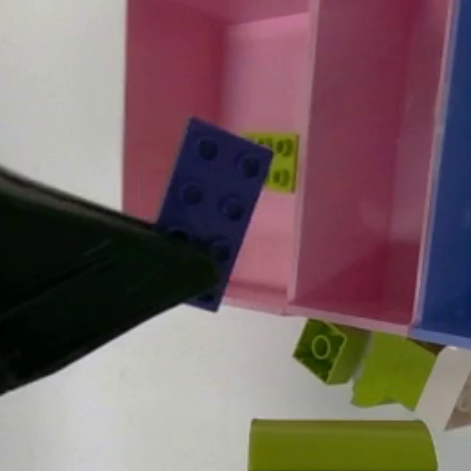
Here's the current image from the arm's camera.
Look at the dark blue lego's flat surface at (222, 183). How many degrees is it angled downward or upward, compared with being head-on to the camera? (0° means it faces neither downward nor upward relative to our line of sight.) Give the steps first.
Normal (right, down, forward): (0.15, 0.16, -0.98)
Result: 5° down
